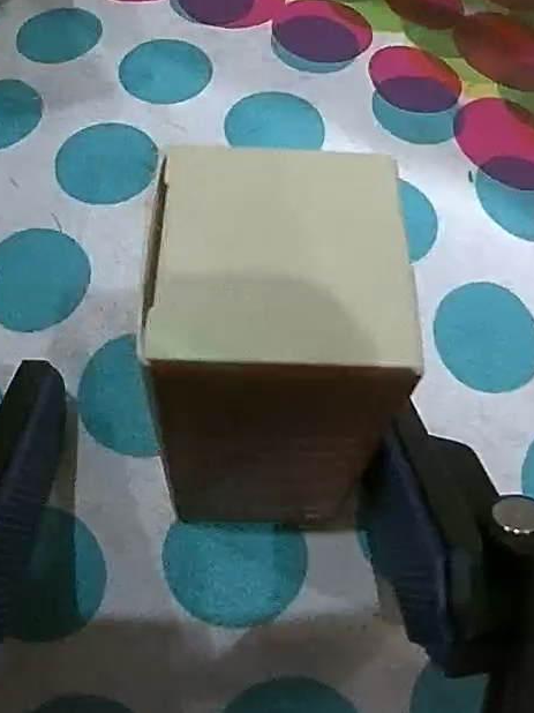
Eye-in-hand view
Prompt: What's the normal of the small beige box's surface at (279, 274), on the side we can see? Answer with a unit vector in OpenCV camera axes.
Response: [0.09, -0.41, -0.91]

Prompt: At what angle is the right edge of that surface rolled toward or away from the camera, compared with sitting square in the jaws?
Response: away by 1 degree

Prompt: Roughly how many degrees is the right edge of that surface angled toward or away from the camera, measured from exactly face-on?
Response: away by 7 degrees

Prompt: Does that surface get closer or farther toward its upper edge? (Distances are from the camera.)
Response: farther

